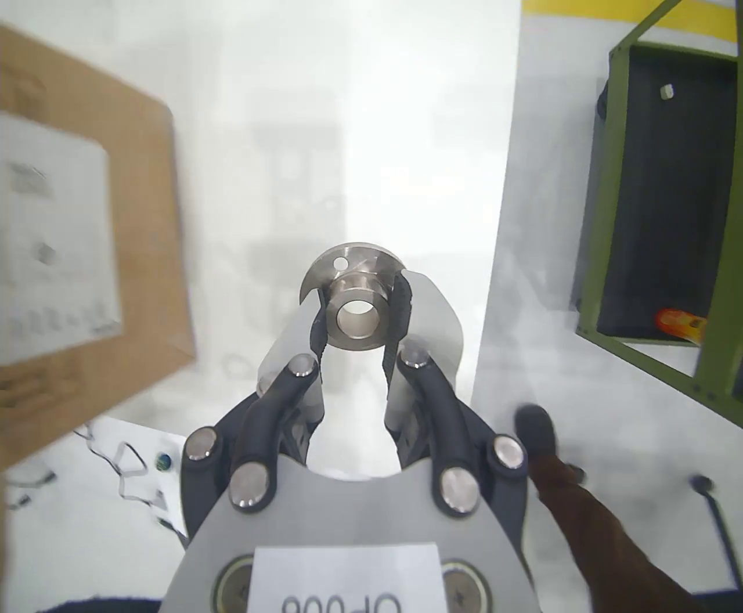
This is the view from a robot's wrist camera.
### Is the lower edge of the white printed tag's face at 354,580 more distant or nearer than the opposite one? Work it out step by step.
Normal (right, down, forward): (0.02, -0.81, -0.59)
Result: Nearer

